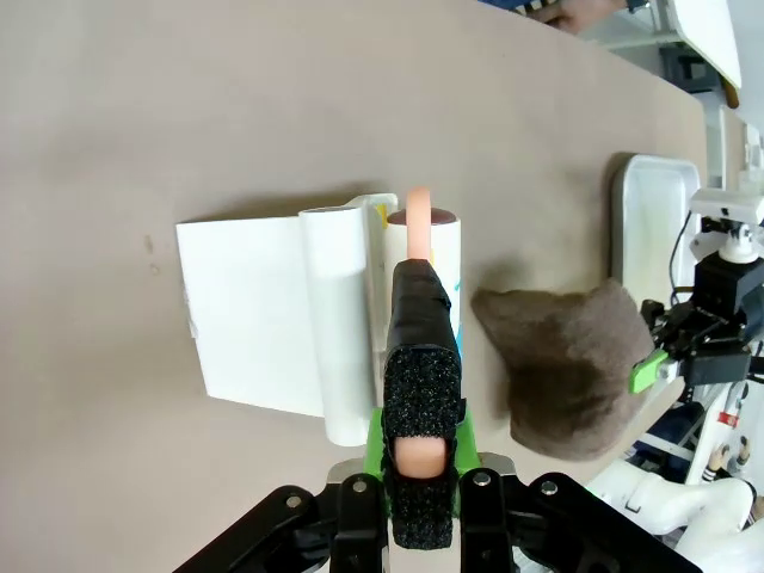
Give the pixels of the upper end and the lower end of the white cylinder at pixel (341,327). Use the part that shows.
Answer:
(329,208) and (355,445)
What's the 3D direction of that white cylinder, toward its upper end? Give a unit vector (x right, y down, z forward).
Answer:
x=-0.07, y=-0.97, z=-0.25
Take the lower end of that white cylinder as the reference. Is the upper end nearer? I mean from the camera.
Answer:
yep
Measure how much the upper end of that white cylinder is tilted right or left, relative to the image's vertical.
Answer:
left by 6 degrees
